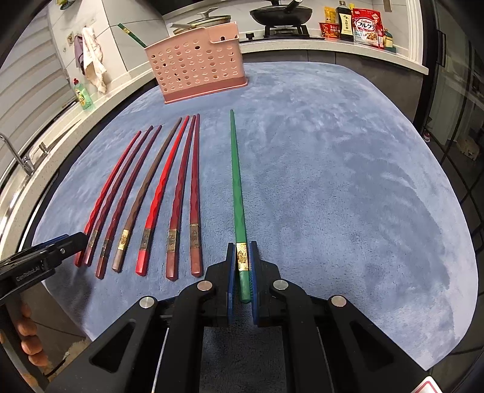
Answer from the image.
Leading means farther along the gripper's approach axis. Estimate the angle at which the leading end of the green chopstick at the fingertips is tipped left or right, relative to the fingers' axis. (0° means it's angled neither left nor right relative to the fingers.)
Left by 5°.
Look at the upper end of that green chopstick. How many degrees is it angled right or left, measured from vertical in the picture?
Left by 5°.
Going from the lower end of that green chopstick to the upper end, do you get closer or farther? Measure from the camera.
Farther.
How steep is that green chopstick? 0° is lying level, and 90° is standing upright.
2°.
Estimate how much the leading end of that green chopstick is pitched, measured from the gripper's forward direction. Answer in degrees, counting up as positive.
36
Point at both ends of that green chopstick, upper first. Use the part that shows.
[231, 109] and [246, 303]
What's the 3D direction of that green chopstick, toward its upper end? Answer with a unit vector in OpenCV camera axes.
x=-0.07, y=-0.75, z=0.66
